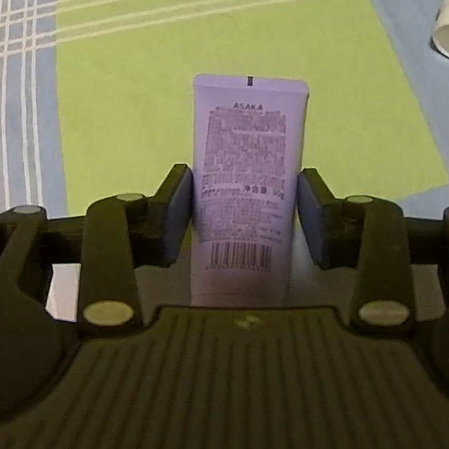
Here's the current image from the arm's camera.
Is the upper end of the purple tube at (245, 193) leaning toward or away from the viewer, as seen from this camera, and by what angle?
18° toward.
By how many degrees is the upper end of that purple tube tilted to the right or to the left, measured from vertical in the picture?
4° right.
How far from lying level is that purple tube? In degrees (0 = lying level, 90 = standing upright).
29°.
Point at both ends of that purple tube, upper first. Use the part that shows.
(254, 77) and (236, 308)
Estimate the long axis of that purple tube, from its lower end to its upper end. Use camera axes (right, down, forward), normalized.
(0.06, -0.93, -0.36)
